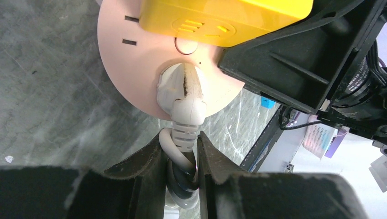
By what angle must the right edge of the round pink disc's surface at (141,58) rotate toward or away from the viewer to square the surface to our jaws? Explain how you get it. Normal (right, down, forward): [0.23, 0.31, -0.92]
Line between the fingertips: [1.00, 0.01, 0.00]
Result: Turn it 14 deg toward the viewer.
